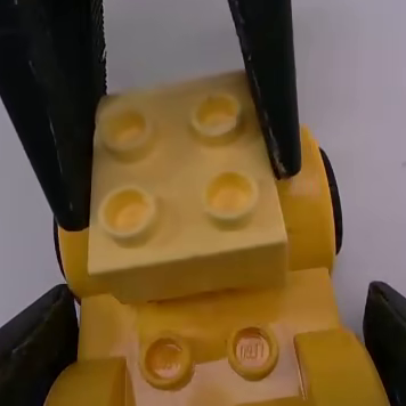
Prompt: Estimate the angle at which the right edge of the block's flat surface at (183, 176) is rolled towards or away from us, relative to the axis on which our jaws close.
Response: Towards us by 4 degrees

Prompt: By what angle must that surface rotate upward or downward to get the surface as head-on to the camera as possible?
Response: Turn it downward by 26 degrees

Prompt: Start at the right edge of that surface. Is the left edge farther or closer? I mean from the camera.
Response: Farther

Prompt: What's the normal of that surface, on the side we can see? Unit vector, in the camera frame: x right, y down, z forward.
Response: (-0.12, -0.38, -0.92)

